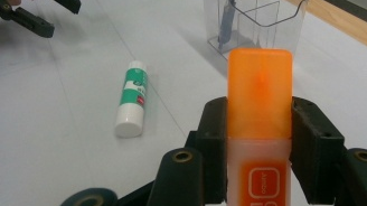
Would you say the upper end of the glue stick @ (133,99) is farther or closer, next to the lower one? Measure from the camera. Farther.
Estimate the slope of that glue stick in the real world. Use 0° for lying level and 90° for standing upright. 1 degree.
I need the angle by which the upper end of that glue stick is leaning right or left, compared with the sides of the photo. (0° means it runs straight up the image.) 7 degrees right.
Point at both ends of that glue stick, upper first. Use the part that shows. (138,61) and (128,137)
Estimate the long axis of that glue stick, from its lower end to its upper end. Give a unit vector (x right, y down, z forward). [-0.03, -0.75, 0.66]
